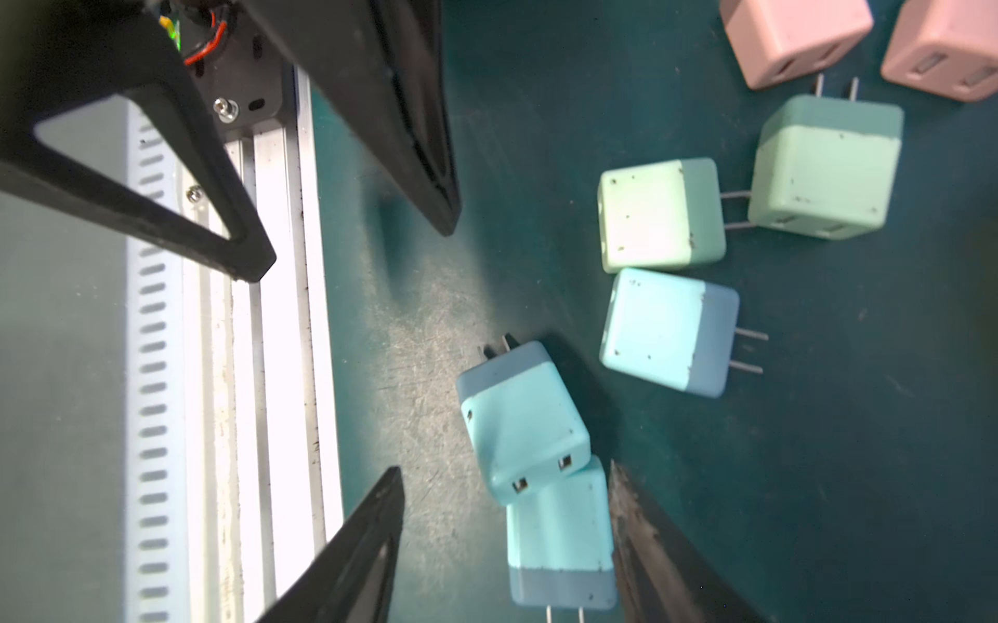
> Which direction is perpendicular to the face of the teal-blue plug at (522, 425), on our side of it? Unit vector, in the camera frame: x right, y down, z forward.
(-0.21, -0.51, -0.83)
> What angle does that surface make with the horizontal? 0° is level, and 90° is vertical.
26°
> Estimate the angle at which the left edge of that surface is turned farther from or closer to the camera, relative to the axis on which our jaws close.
farther from the camera by 12°
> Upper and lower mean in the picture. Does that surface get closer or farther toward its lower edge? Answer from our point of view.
closer
